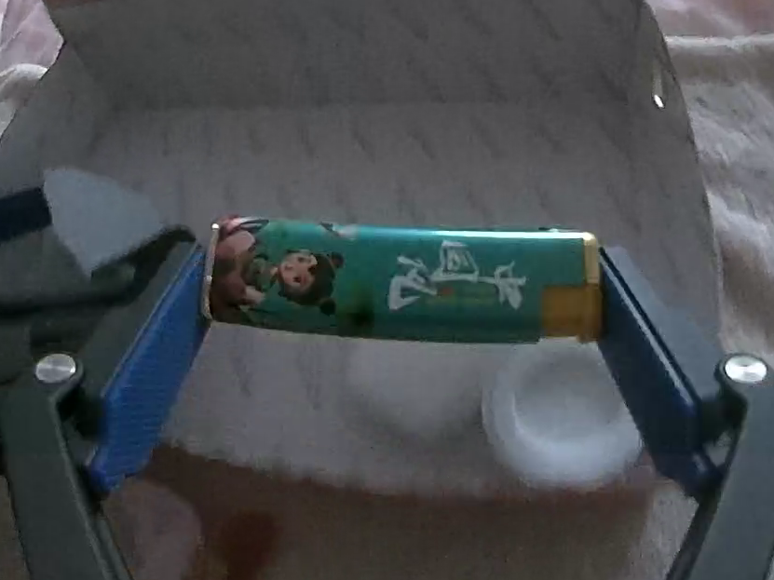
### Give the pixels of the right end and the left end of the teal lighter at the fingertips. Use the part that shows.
(602, 293) and (206, 260)

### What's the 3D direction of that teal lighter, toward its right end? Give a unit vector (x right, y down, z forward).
x=0.99, y=0.09, z=-0.10

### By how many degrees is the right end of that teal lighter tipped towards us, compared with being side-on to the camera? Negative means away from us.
5

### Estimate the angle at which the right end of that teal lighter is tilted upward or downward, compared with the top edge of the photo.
5° downward

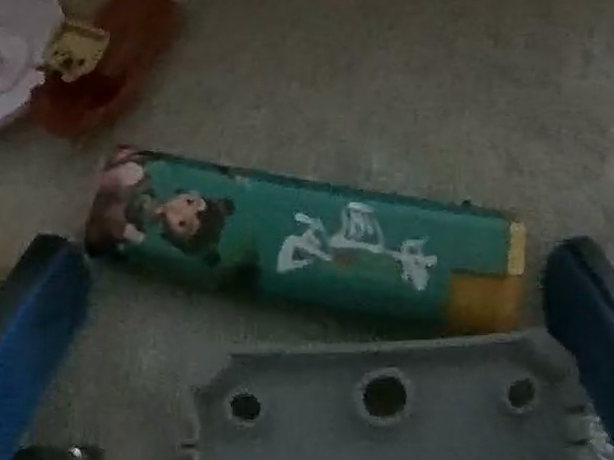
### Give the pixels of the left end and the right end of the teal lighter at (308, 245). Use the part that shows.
(93, 197) and (526, 279)

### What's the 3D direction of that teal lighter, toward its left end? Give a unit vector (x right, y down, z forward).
x=-0.98, y=-0.19, z=0.10

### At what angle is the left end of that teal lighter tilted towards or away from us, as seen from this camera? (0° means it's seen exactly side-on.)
6° away from us

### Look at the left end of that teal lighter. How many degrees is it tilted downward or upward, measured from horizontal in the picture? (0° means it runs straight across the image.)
11° upward

